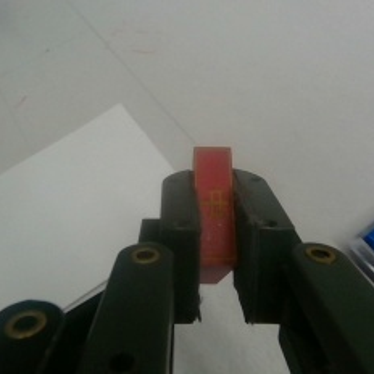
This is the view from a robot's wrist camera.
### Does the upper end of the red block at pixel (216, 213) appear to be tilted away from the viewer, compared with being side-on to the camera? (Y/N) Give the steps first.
Ends: upper (214, 146); lower (219, 282)
Axis, lower to upper (right, down, forward): [0.00, -0.91, 0.42]
Result: Y

